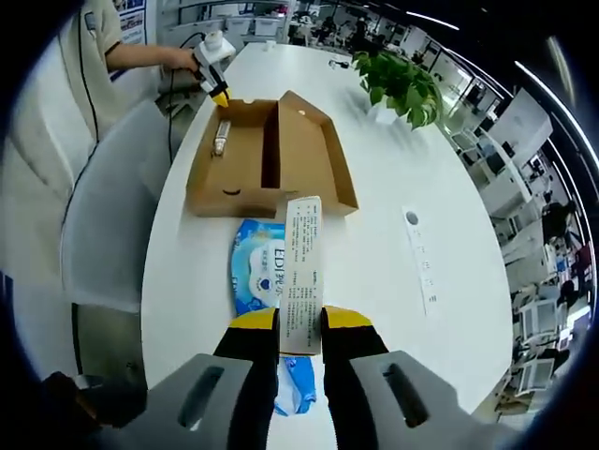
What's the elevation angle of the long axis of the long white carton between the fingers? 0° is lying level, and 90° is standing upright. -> 1°.
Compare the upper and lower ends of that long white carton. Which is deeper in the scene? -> The upper end.
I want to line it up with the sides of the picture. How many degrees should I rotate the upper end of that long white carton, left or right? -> Turn it 1° left.
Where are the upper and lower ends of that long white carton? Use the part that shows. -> [303, 195] and [300, 355]
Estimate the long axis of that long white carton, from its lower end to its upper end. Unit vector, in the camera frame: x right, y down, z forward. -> [0.02, -0.88, 0.48]
